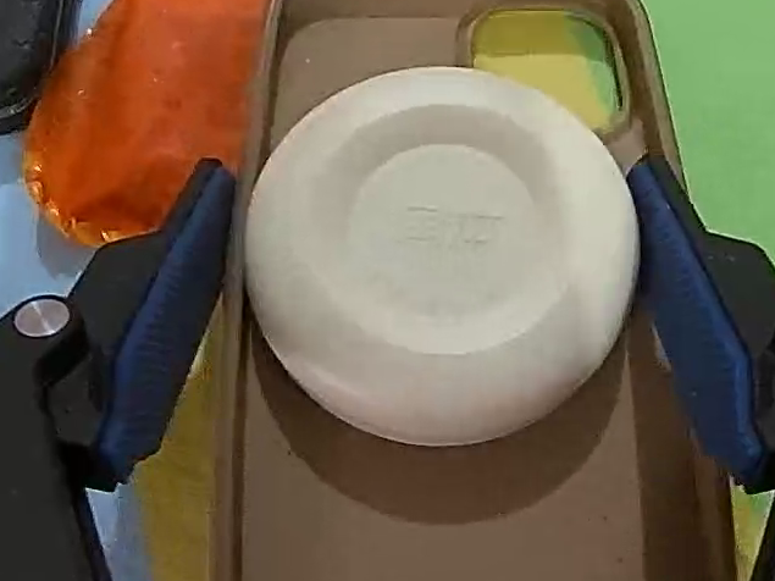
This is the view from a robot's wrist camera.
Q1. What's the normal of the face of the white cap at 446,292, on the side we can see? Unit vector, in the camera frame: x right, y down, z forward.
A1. x=-0.04, y=-0.28, z=-0.96

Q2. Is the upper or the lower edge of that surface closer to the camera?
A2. lower

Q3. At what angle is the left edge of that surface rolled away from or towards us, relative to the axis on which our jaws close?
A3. 0 degrees

